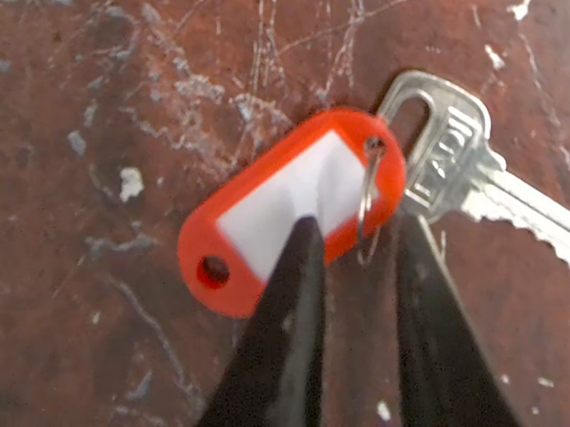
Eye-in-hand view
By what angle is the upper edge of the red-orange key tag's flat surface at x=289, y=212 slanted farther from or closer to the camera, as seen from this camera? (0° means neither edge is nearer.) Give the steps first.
Normal (right, down, forward): (-0.17, 0.51, -0.84)
Result: 31° closer to the camera
